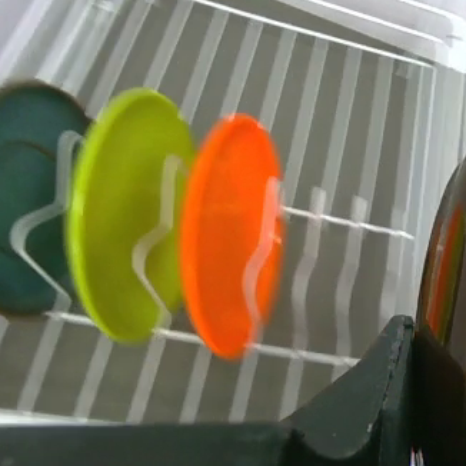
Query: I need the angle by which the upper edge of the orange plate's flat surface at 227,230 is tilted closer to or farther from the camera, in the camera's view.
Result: closer by 4°
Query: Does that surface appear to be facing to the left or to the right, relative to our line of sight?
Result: right
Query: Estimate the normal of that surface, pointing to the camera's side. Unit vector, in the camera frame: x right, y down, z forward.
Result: [0.90, 0.03, -0.43]
